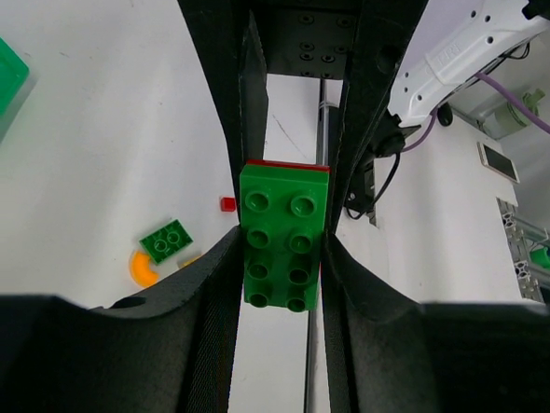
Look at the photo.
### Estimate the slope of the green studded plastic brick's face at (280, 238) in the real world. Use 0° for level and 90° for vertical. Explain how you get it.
Normal (right, down, forward): x=-0.16, y=0.52, z=-0.84
Up: x=0.48, y=-0.39, z=-0.79
Result: 67°

